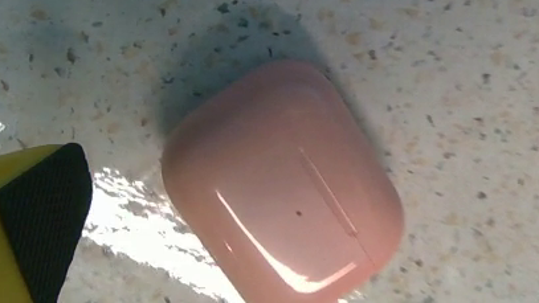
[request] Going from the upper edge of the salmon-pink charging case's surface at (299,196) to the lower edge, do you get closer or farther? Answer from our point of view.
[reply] farther
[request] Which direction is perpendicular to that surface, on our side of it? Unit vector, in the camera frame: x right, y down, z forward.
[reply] (0.15, 0.39, -0.91)
